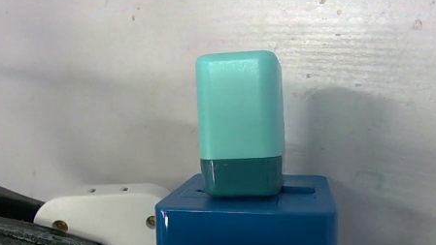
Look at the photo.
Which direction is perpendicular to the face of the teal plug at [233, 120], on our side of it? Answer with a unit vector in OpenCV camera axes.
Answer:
x=-0.18, y=-0.05, z=-0.98
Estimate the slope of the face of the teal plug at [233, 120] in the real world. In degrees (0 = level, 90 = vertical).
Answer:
27°
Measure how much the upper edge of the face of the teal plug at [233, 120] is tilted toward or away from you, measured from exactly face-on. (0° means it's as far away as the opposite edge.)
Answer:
away by 3°
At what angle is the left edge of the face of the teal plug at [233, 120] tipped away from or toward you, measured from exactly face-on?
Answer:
away by 8°
